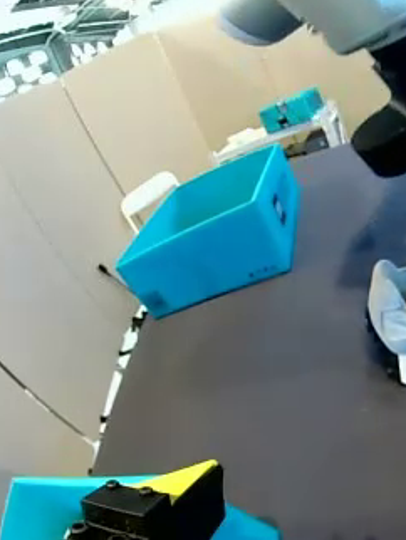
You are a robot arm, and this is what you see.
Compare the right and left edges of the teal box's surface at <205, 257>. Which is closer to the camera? the right edge
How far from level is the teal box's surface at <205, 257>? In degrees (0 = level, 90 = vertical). 89 deg
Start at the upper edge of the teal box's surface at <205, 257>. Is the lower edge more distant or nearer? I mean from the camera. more distant
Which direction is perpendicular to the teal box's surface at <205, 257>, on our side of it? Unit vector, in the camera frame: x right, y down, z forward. (-0.21, 0.59, -0.78)
